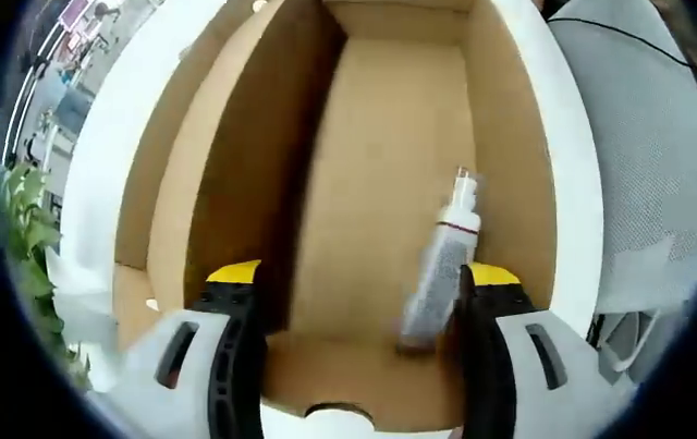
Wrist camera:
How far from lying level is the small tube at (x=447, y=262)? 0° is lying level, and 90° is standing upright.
3 degrees
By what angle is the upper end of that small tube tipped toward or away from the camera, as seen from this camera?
5 degrees away
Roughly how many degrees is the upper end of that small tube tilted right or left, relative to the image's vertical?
18 degrees right
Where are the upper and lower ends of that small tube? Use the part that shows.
(x=470, y=170) and (x=411, y=349)
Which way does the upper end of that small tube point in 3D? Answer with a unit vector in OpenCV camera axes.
x=0.38, y=-0.92, z=0.12
